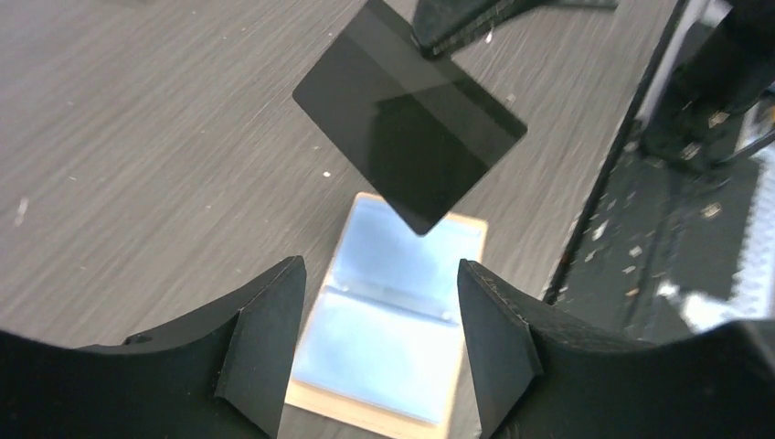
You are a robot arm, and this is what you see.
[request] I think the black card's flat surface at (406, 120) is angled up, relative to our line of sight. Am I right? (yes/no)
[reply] yes
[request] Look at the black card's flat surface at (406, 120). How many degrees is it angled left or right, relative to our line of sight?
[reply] 21 degrees left
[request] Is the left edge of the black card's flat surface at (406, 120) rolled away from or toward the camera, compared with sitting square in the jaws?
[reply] away from the camera
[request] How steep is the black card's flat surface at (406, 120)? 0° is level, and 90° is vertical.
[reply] 33 degrees
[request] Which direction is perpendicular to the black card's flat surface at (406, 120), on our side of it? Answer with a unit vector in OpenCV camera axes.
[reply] x=-0.39, y=-0.07, z=-0.92
